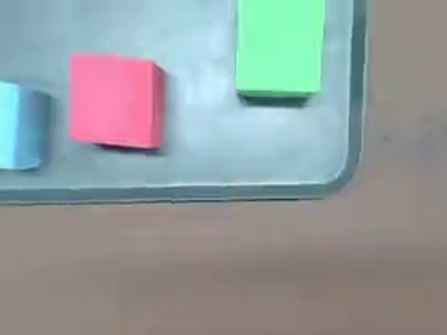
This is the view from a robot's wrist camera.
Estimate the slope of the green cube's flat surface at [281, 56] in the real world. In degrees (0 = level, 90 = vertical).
0°.
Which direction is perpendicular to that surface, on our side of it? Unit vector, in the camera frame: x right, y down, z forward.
(-0.04, 0.01, -1.00)
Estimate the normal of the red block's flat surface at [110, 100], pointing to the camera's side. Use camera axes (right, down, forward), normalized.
(-0.07, 0.00, -1.00)
